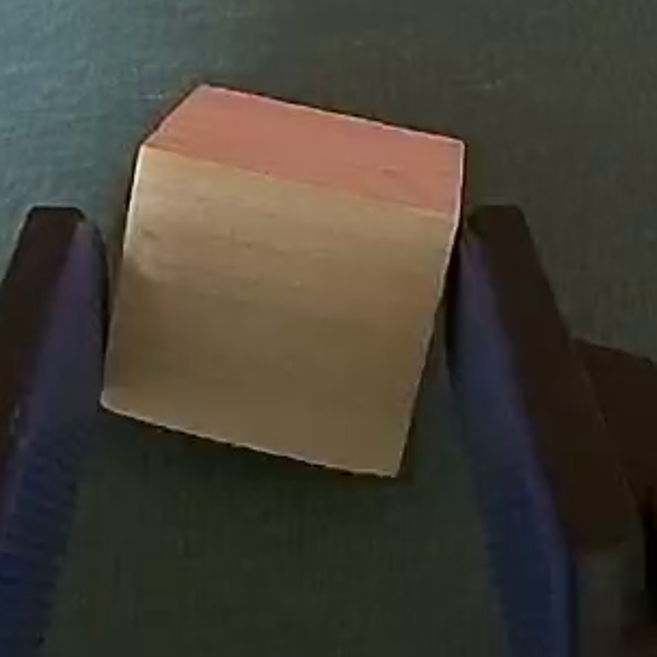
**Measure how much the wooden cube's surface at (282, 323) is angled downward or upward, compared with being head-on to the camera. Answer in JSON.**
{"direction": "down", "degrees": 31}

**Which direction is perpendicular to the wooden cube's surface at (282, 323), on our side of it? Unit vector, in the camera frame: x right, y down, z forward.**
x=-0.12, y=0.51, z=-0.85

